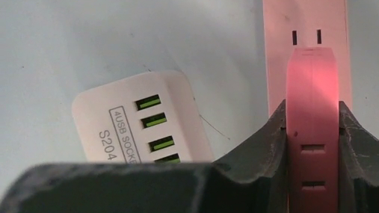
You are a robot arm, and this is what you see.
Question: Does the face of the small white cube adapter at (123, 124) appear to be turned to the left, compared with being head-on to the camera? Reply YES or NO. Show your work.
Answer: Normal (right, down, forward): x=-0.30, y=0.11, z=-0.95
Result: YES

